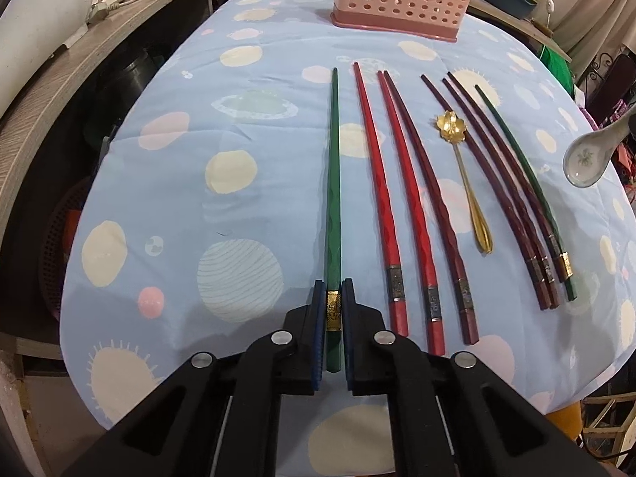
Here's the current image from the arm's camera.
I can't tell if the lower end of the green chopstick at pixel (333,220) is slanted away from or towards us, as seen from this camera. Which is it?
Towards us
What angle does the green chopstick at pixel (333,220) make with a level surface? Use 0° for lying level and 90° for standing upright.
2°
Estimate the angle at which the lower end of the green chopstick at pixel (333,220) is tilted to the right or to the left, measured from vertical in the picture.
0°
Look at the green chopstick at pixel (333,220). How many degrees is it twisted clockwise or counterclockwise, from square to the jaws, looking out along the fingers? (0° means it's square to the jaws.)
1° clockwise
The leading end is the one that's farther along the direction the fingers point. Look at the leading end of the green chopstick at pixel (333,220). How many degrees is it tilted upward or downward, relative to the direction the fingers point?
47° upward
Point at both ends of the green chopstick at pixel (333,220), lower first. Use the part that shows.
(332,372) and (334,68)
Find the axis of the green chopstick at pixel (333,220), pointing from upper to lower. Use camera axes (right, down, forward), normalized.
[-0.03, 0.92, -0.40]
